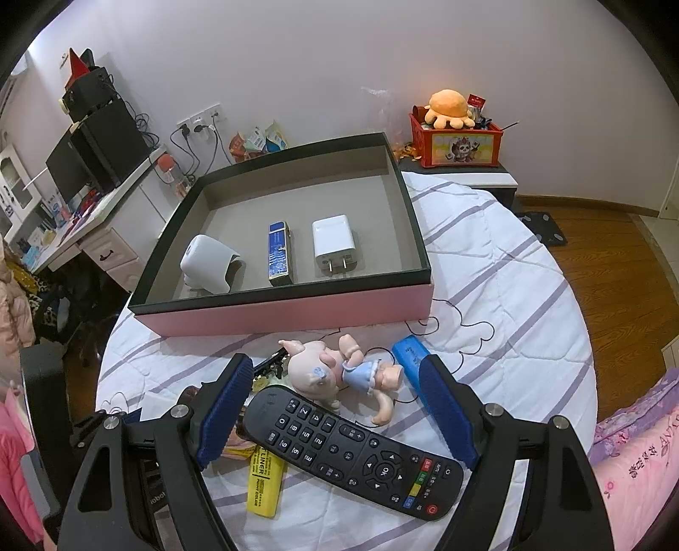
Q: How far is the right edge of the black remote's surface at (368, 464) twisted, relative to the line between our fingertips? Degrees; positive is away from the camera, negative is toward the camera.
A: -3
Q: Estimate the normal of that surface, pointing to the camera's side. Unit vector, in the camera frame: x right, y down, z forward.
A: [-0.04, -0.59, -0.81]
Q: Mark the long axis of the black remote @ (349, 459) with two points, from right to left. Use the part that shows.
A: (457, 497) and (249, 403)
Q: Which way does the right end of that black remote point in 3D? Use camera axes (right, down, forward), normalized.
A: [0.89, 0.34, -0.30]
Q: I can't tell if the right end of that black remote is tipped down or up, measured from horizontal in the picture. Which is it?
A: Down
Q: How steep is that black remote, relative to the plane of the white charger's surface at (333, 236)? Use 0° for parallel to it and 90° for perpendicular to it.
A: 7°
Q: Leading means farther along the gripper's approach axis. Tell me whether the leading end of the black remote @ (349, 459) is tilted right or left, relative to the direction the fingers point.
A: Left
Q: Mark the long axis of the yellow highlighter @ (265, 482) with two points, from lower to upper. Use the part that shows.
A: (261, 516) and (269, 447)
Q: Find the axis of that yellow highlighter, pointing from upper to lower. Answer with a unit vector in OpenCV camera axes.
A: [-0.06, 0.79, -0.61]
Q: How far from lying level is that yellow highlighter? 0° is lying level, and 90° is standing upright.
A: 0°
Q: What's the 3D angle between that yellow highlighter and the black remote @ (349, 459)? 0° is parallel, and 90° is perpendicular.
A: 67°
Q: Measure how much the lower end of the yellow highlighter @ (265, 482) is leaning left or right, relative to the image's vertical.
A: 6° left
